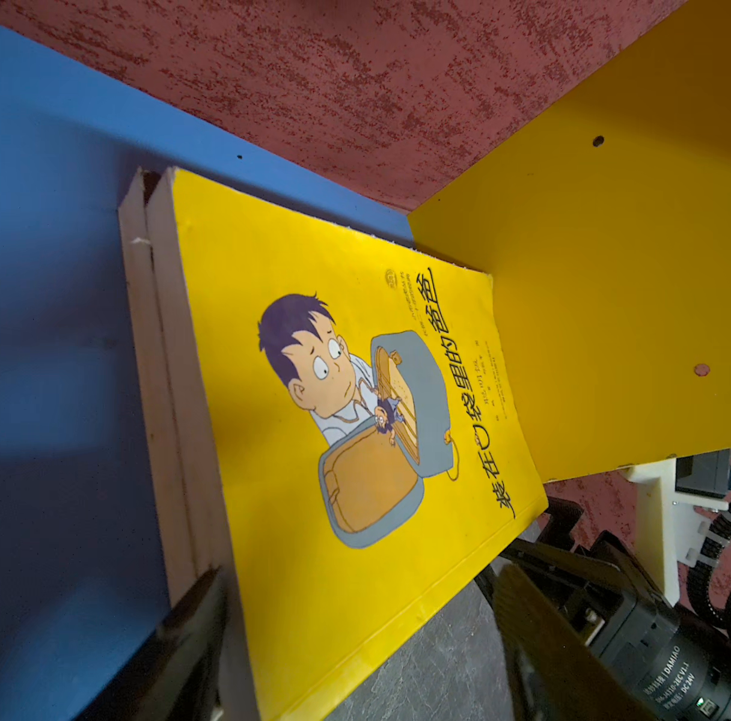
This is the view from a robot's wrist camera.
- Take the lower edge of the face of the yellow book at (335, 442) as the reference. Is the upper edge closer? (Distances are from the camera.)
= No
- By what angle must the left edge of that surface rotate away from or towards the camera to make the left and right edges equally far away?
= Turn it 44 degrees away from the camera
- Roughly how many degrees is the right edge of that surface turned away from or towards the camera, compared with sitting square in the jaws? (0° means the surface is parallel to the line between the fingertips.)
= 46 degrees away
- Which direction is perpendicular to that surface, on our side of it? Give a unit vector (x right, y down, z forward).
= [0.73, -0.32, -0.60]
